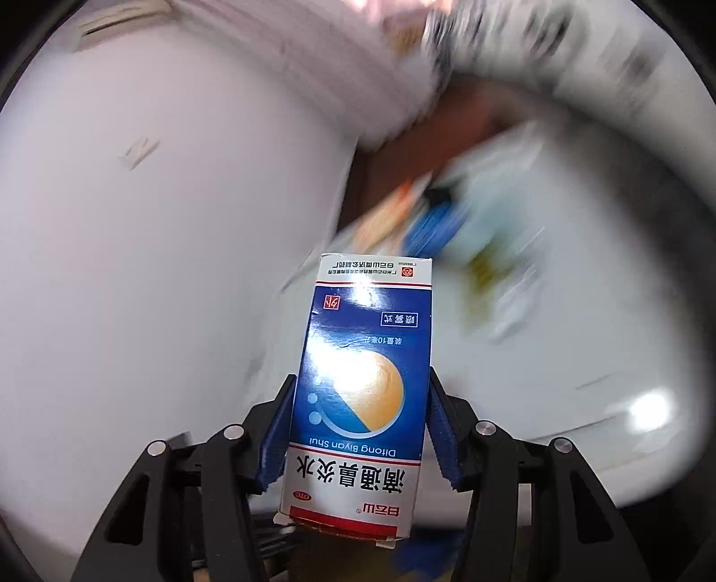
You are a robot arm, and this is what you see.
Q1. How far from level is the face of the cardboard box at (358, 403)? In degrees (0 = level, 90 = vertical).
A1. 35°.

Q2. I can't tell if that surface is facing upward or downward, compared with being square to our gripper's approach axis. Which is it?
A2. Up.

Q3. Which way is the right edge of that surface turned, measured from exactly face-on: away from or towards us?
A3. Towards.

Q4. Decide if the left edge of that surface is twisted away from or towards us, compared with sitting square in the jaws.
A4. Away.

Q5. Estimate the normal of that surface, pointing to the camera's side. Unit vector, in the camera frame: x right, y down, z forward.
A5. x=-0.16, y=-0.50, z=-0.85

